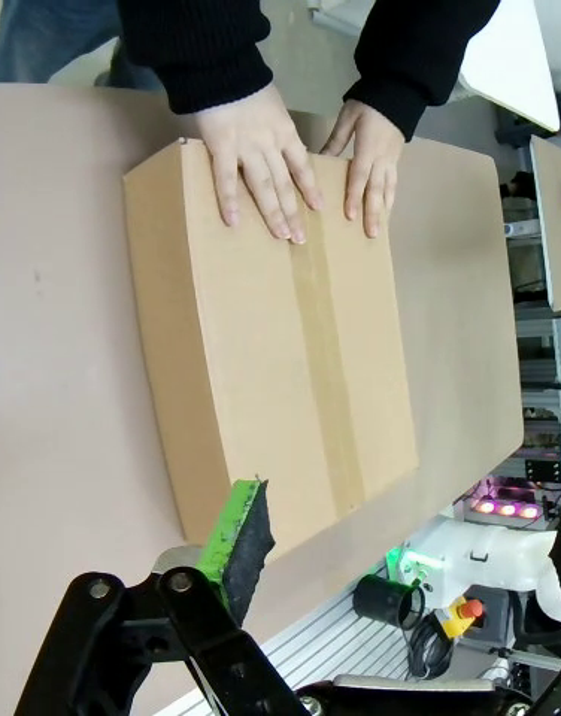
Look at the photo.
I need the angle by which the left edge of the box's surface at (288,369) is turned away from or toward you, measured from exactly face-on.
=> toward by 42 degrees
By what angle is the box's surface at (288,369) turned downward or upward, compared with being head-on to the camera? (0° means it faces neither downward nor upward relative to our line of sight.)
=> up by 1 degree
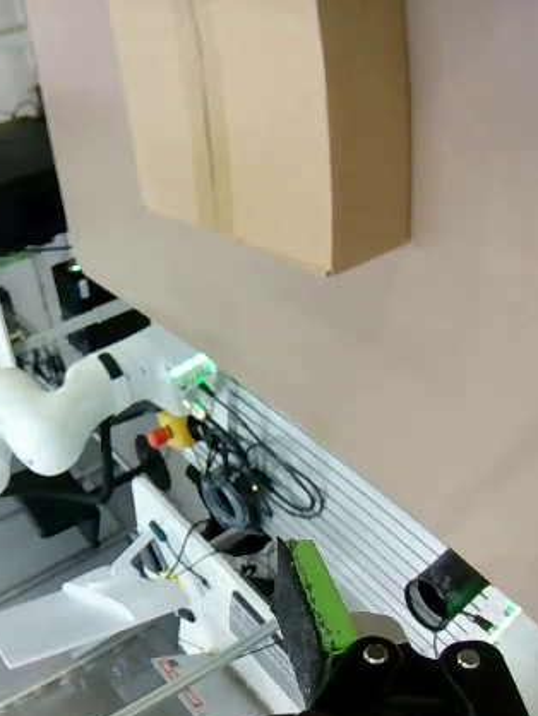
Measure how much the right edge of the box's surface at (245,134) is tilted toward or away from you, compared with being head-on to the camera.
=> toward by 51 degrees
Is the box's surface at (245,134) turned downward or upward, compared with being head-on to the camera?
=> down
